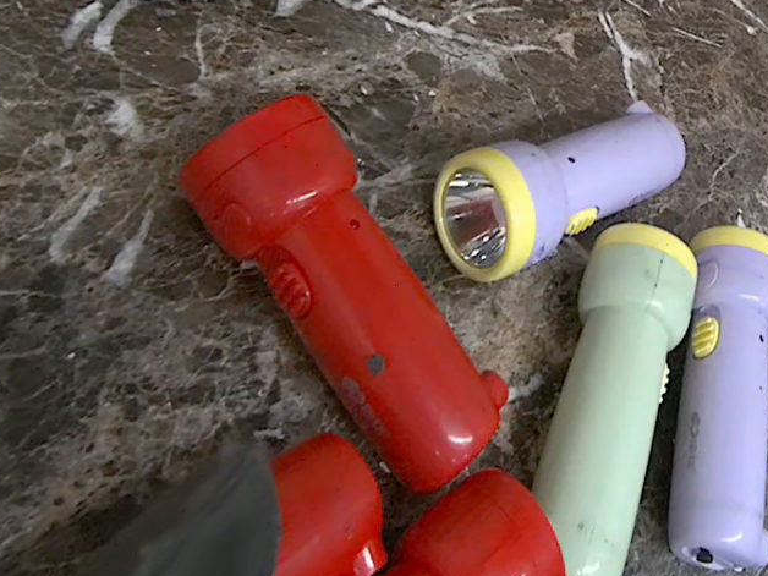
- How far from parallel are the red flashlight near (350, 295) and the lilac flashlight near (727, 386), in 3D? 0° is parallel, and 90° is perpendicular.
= 59 degrees.
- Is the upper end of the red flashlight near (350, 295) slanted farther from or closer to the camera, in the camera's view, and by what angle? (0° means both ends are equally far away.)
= 1 degree closer to the camera.
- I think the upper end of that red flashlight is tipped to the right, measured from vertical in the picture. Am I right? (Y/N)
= N
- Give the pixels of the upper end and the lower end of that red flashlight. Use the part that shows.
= (237, 123) and (464, 469)
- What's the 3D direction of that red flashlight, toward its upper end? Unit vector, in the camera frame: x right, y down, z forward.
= (-0.58, -0.81, -0.04)
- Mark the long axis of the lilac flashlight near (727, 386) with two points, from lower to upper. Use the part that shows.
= (712, 567) and (740, 227)
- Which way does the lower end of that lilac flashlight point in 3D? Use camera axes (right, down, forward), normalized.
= (-0.31, 0.88, -0.37)
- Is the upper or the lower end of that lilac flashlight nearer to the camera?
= The lower end.
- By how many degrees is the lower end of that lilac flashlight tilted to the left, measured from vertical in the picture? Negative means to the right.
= 5
